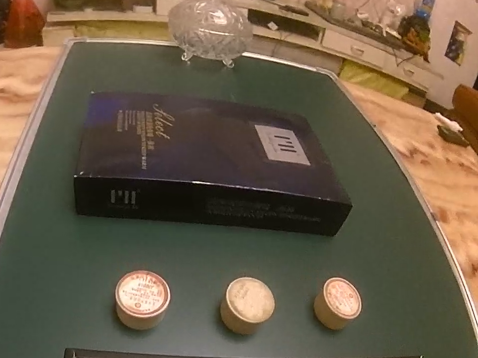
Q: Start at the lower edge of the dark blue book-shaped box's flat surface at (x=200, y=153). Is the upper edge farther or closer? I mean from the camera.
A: farther
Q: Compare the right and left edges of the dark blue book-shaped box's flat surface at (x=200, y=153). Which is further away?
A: the right edge
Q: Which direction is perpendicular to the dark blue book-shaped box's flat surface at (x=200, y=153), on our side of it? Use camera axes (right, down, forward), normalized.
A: x=0.26, y=-0.75, z=-0.61
